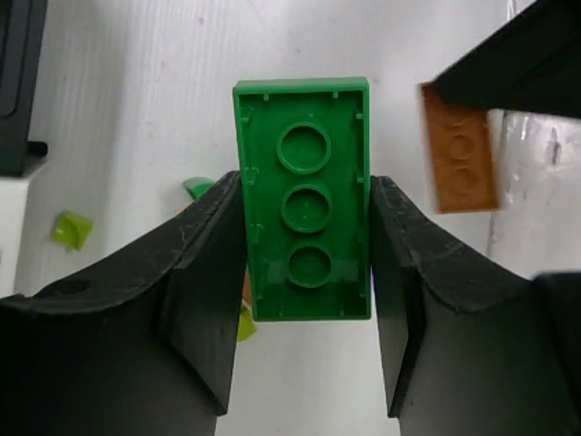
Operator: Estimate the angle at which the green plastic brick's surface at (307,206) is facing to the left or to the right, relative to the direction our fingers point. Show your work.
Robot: Normal (right, down, forward): x=-0.06, y=0.35, z=-0.93
Fingers: x=0.04, y=-0.87, z=0.49
Result: 0 deg.
